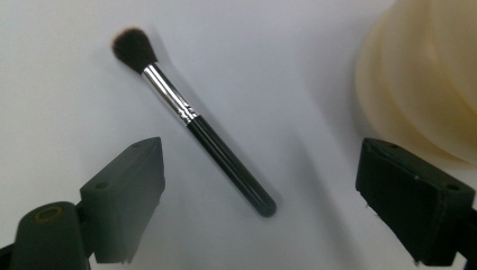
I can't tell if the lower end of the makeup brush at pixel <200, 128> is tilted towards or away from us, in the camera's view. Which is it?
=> Towards.
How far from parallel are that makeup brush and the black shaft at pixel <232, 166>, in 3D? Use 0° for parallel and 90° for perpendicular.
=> 1°.
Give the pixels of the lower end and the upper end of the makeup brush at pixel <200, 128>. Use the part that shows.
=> <273, 214> and <119, 34>
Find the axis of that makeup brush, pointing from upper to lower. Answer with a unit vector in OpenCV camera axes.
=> x=0.65, y=0.75, z=-0.13
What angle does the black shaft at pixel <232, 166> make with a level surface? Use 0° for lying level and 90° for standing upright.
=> 1°.
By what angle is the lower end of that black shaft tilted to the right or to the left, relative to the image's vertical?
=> Right by 40°.
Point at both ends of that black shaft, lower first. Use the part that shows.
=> <272, 214> and <193, 119>
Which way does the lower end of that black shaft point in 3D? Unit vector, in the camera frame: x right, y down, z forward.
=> x=0.65, y=0.76, z=-0.11
